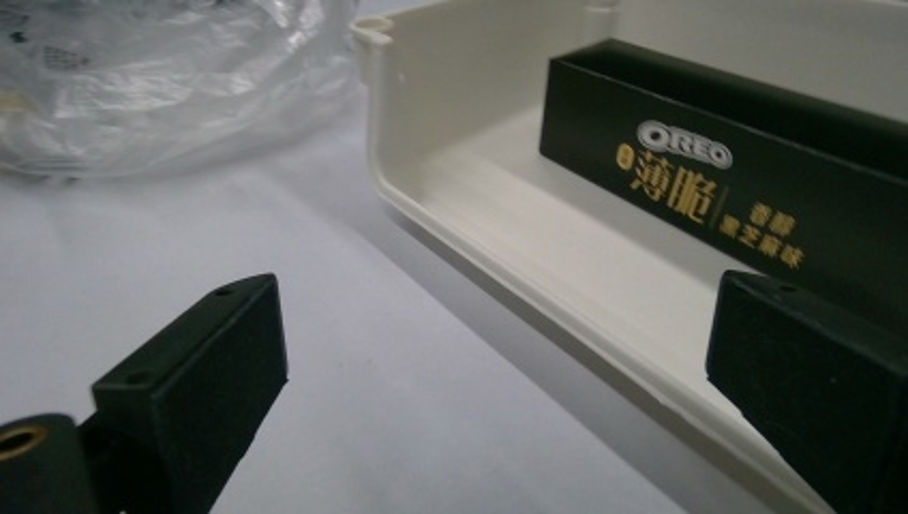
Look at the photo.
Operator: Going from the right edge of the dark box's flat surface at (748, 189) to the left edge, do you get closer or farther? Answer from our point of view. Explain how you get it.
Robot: Normal (right, down, forward): [-0.78, 0.41, -0.47]
Result: farther
